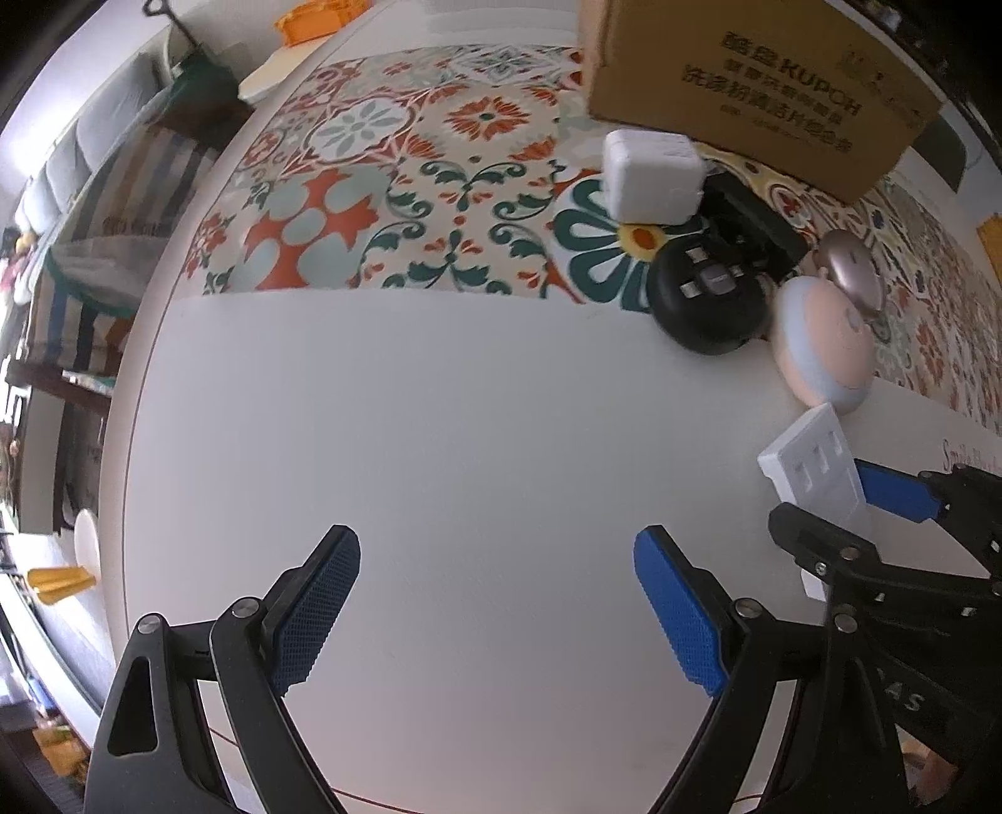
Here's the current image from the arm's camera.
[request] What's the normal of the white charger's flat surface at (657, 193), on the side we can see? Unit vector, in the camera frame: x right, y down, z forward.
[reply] x=0.02, y=0.95, z=-0.30
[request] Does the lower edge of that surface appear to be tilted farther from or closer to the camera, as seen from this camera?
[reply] Farther from the camera
